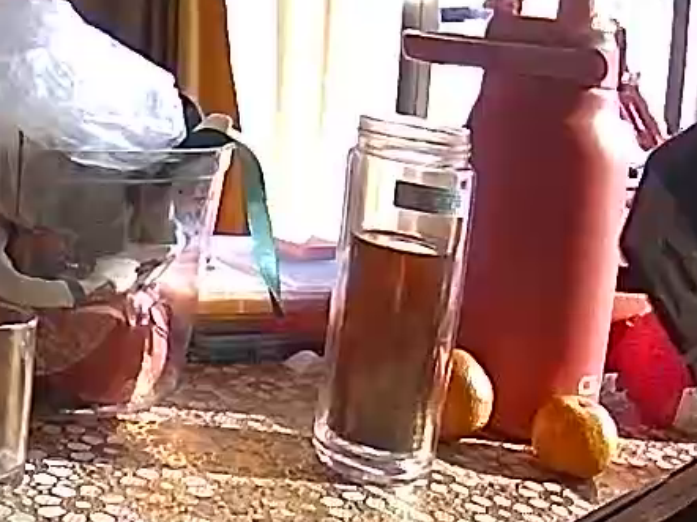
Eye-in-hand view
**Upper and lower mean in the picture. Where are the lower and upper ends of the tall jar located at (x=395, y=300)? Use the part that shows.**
(x=371, y=482) and (x=409, y=118)

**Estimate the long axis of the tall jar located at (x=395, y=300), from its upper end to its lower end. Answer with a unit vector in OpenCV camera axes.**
x=-0.11, y=0.97, z=0.21

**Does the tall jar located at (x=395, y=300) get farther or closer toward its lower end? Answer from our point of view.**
farther

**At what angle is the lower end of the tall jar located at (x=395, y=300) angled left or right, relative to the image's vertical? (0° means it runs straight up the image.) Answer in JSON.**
{"direction": "left", "degrees": 6}

